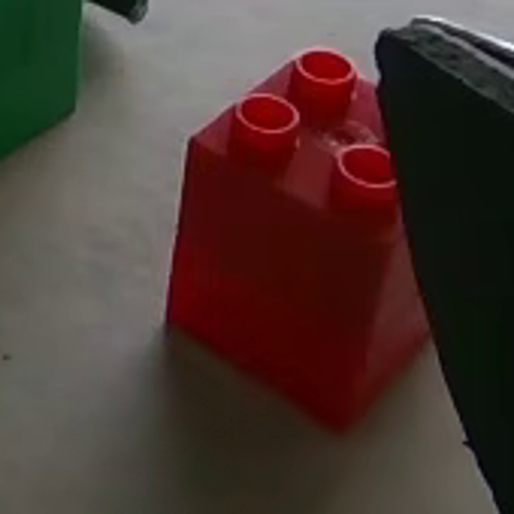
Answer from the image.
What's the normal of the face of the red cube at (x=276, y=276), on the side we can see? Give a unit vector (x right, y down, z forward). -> [-0.56, 0.50, -0.66]
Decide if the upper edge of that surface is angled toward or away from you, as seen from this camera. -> Toward me
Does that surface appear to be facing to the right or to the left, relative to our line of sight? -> To the left
